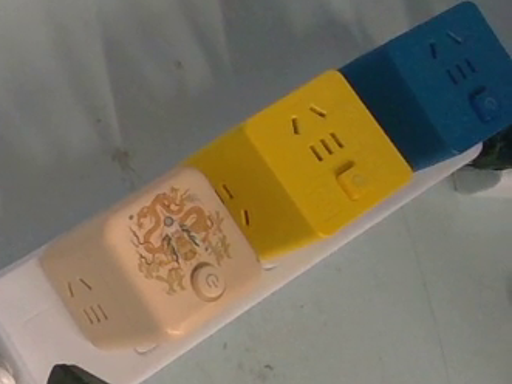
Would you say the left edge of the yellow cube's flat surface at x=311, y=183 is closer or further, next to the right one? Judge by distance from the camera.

closer

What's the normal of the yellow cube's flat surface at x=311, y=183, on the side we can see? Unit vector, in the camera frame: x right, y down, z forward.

x=0.60, y=-0.32, z=-0.73

